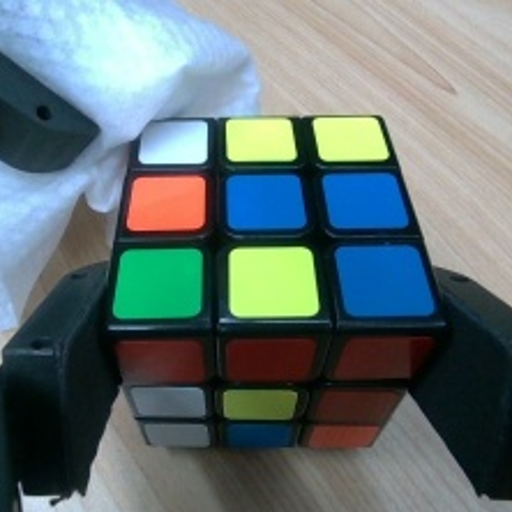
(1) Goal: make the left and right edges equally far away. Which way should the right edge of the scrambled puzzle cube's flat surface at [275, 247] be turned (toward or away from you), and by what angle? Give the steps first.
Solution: Normal (right, down, forward): x=0.05, y=-0.62, z=-0.78
Result: Turn it 6 degrees toward me
